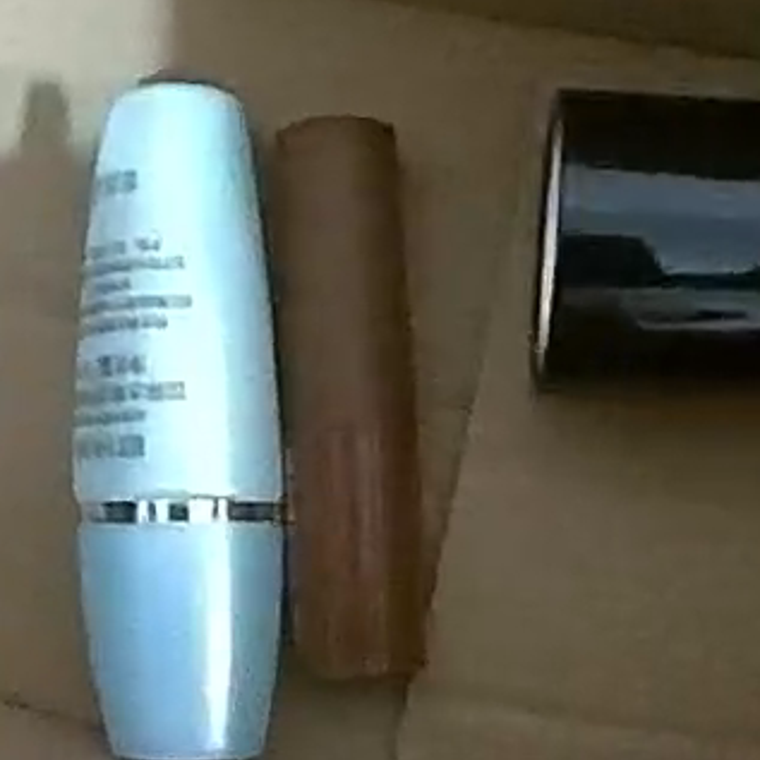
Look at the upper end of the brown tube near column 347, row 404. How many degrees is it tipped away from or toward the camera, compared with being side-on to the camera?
0°

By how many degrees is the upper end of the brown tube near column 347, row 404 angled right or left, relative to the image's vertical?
4° left

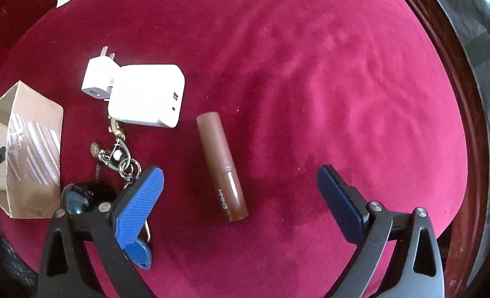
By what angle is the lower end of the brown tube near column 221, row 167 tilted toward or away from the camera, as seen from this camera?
2° toward

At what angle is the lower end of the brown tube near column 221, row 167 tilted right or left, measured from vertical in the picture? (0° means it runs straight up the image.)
16° right

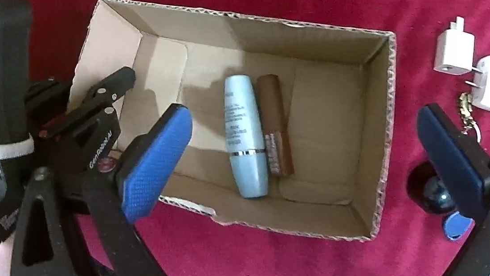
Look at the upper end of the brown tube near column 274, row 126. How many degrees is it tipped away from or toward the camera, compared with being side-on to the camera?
7° away

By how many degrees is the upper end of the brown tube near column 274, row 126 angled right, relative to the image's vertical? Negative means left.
-9

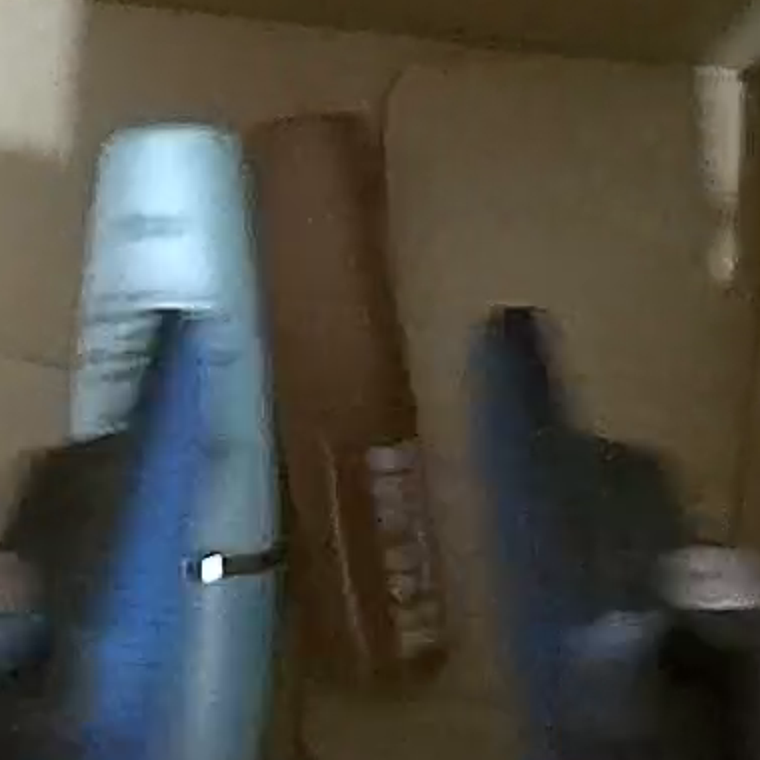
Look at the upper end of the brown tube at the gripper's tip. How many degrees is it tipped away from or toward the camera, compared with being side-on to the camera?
0°

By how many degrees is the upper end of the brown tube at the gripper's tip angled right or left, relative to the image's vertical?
8° left

